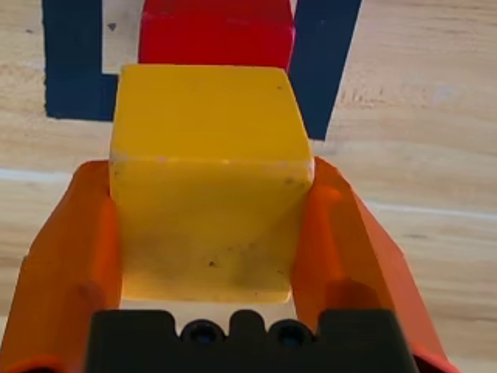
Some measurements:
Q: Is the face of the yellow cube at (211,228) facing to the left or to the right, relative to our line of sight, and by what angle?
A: right by 2°
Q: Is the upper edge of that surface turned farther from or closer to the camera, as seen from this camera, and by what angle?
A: closer by 42°
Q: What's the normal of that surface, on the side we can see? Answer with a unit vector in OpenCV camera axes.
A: x=0.07, y=0.61, z=-0.79
